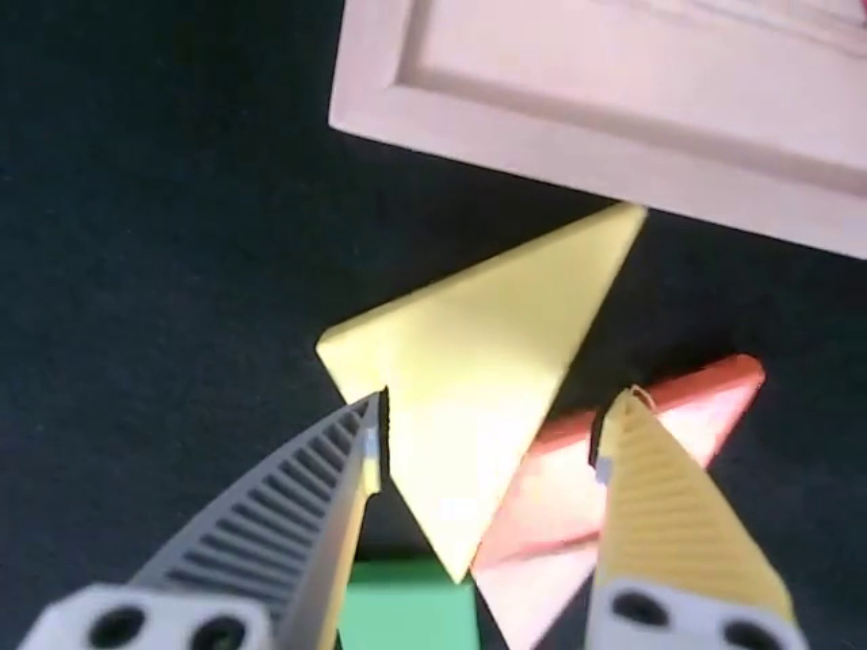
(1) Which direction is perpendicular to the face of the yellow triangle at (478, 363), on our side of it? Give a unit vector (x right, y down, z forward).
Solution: x=-0.11, y=0.34, z=-0.93
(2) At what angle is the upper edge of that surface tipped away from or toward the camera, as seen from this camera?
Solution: Toward by 24 deg.
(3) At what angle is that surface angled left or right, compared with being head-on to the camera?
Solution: Left by 2 deg.
